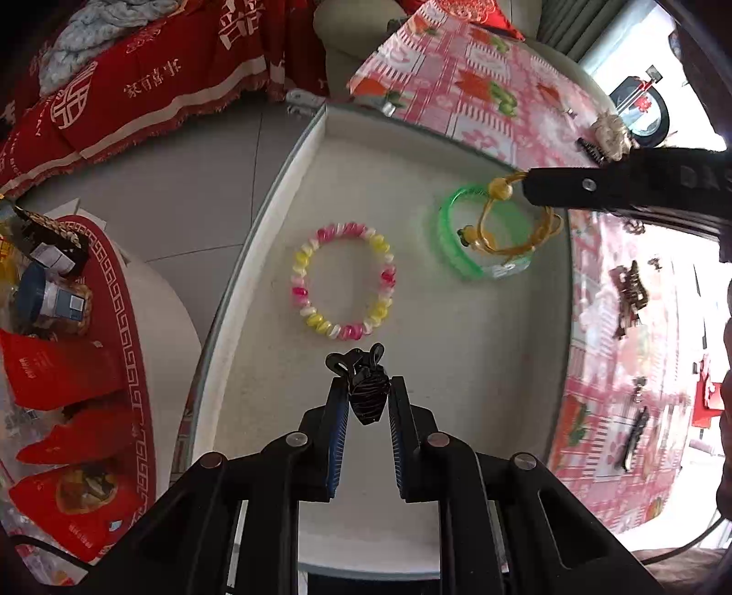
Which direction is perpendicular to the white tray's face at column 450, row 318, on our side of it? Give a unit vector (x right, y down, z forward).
x=0.14, y=-0.22, z=-0.97

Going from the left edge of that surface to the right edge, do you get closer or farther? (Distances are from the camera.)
Farther

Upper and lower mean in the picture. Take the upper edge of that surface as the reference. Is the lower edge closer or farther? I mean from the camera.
Closer

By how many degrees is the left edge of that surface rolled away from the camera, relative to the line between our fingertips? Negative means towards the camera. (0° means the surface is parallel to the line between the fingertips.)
-8

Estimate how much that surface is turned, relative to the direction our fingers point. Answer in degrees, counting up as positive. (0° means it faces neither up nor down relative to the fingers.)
25

